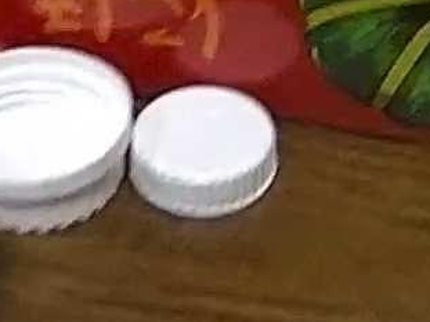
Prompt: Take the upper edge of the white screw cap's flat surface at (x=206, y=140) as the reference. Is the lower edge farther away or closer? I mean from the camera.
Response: closer

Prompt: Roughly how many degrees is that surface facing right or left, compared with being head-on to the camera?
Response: left by 1°

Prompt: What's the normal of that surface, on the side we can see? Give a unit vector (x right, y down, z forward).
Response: x=-0.01, y=-0.65, z=-0.76

